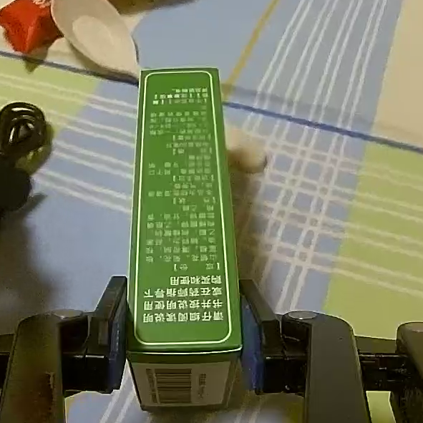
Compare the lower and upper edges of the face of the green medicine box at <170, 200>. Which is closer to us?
lower
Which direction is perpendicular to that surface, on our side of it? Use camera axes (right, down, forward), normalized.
(-0.03, -0.55, -0.83)
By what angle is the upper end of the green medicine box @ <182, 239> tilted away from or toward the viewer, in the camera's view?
away by 34°
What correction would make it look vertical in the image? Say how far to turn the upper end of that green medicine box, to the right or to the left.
turn it right by 1°
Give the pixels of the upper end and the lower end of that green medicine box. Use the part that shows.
<178, 69> and <186, 408>
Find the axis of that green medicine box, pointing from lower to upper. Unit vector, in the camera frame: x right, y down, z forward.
(-0.05, -0.84, 0.55)
